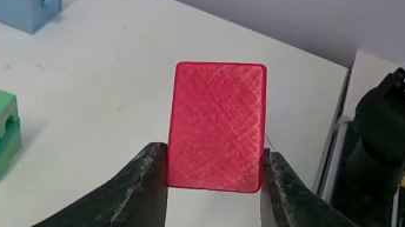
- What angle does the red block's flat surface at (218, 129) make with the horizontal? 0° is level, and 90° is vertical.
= 37°.
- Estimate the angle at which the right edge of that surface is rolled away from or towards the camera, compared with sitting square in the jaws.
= 4° towards the camera.
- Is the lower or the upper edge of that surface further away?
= The upper edge.
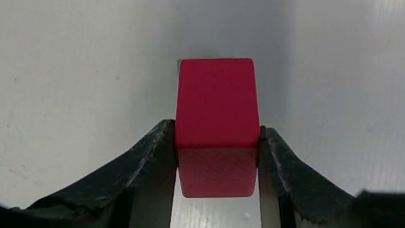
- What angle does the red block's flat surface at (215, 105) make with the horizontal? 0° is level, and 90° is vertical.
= 42°.
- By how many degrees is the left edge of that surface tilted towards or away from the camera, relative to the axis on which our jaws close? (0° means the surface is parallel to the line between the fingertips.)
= 1° towards the camera.
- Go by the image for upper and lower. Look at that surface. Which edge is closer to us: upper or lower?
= The lower edge.
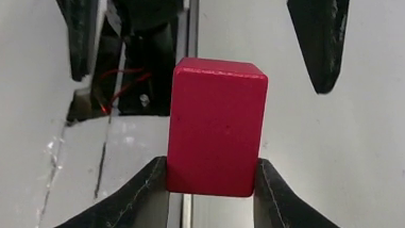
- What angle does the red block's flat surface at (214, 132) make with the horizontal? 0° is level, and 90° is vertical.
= 49°.
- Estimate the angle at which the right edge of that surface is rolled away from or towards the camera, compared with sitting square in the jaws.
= 2° away from the camera.
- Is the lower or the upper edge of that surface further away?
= The lower edge.
